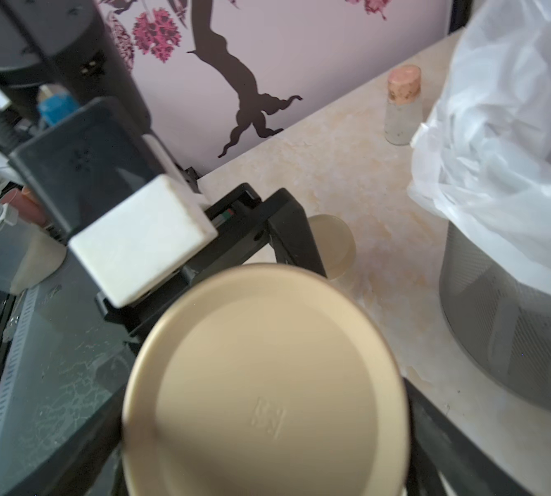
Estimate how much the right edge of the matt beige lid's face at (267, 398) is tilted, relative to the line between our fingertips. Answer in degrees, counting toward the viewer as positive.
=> 3
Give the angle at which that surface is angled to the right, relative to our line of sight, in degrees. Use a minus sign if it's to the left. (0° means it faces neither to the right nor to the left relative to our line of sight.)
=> -3
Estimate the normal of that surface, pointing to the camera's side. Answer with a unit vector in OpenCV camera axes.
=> x=-0.02, y=-0.20, z=-0.98
